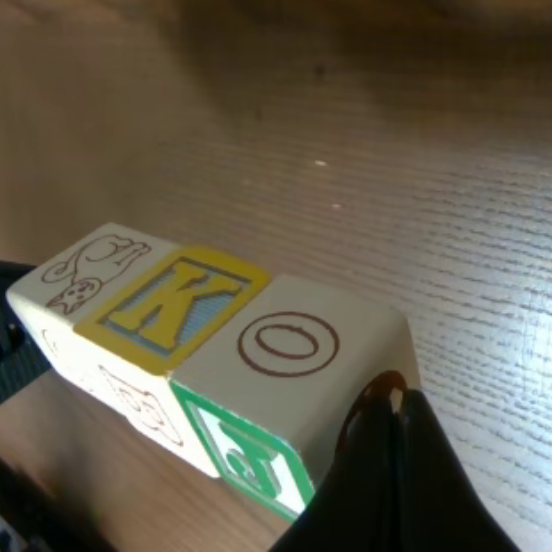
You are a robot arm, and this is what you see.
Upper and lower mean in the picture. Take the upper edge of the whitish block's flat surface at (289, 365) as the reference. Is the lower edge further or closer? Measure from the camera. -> Closer.
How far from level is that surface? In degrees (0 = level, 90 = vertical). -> 67 degrees.
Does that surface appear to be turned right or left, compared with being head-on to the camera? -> Left.
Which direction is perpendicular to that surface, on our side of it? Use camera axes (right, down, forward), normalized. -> [-0.26, -0.74, -0.62]
